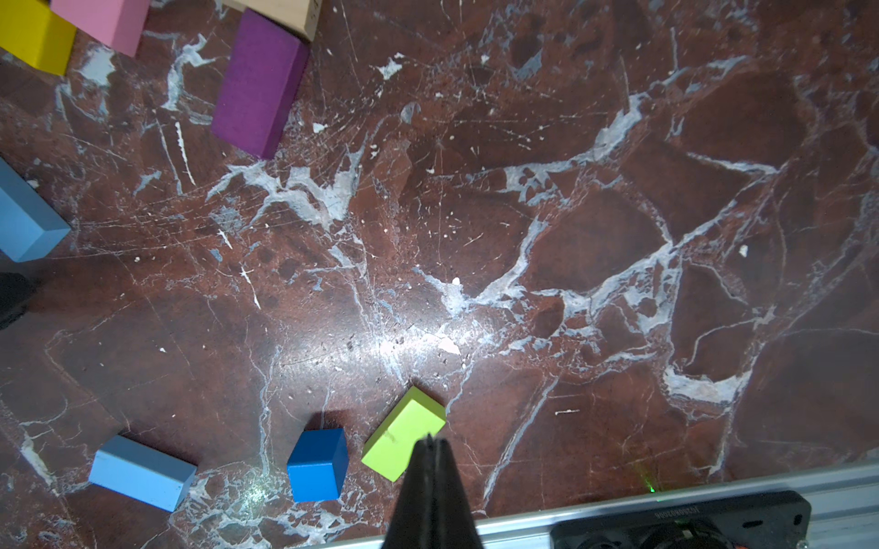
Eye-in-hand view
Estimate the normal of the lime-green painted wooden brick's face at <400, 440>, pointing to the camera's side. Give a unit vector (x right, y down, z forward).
[0.04, 0.23, -0.97]
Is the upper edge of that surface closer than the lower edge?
Yes
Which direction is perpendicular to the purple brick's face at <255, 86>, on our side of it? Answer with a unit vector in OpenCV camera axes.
[0.02, 0.24, -0.97]
